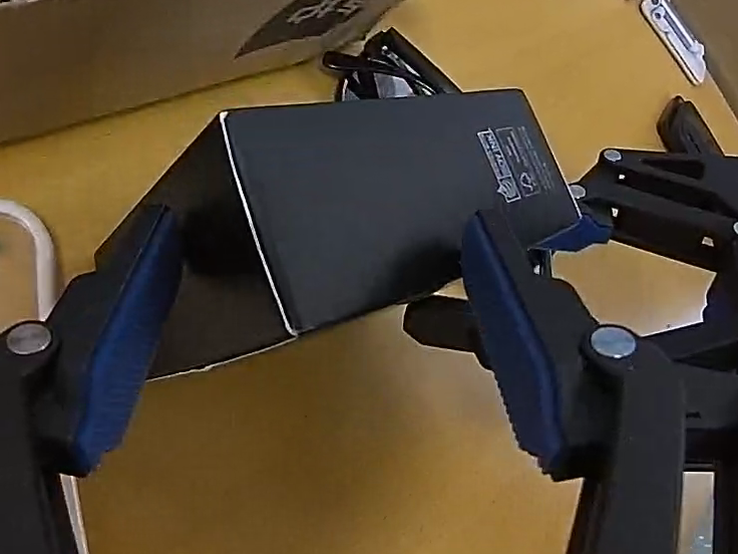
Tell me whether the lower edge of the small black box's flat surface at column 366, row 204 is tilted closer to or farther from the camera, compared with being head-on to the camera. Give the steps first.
Normal (right, down, forward): (0.59, -0.28, -0.76)
Result: closer
